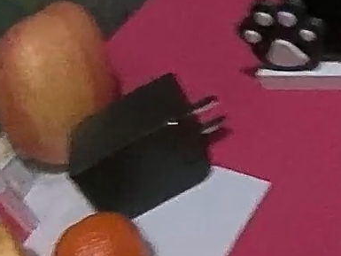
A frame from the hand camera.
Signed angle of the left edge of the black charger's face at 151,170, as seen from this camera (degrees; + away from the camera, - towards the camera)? -5
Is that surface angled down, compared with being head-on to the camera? yes
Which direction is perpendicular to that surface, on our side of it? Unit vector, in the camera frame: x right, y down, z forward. [0.09, 0.53, -0.84]
